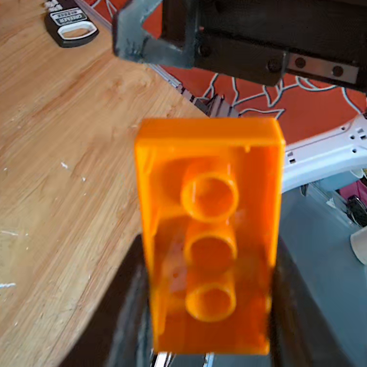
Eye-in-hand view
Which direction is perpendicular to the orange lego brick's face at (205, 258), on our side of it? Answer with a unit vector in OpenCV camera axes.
[-0.07, 0.49, -0.87]
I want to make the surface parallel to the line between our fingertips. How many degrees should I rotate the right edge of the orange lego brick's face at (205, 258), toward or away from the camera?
0°
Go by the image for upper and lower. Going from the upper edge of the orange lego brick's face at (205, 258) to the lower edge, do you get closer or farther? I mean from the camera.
Farther
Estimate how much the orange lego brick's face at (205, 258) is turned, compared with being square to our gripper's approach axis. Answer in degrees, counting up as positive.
16
